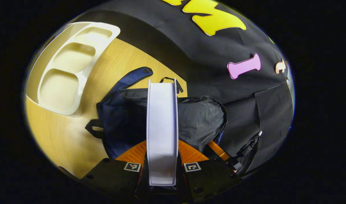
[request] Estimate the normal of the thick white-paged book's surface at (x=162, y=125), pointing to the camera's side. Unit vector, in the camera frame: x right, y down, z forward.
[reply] (0.10, -0.31, -0.95)
